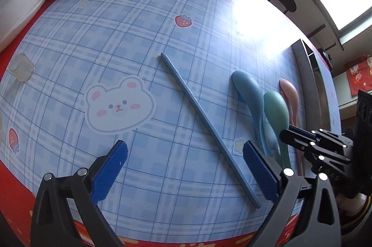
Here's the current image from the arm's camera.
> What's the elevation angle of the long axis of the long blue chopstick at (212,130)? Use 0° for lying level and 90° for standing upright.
0 degrees
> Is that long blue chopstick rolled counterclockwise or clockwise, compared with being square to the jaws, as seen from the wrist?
CCW
